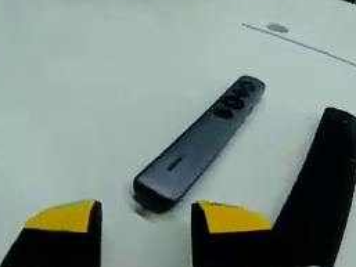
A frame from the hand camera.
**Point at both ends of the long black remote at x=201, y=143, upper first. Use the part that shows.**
x=256, y=77 and x=141, y=206

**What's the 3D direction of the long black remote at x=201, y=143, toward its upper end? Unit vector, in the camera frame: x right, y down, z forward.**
[0.54, -0.51, 0.67]

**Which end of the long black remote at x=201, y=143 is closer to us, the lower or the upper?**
the lower end

